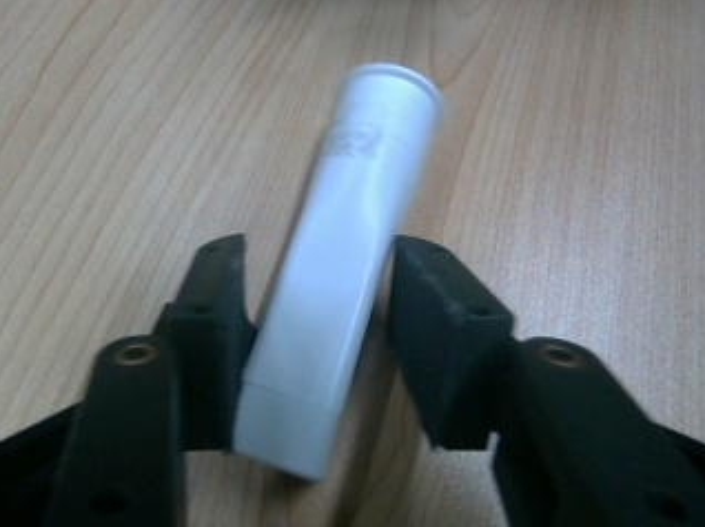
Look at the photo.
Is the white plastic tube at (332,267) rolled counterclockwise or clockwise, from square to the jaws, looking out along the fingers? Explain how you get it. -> Ends: upper (398,65); lower (266,464)
Axis, lower to upper (right, down, forward): (0.29, -0.92, 0.28)
Fingers: (-0.15, -0.30, 0.94)
Result: Clockwise
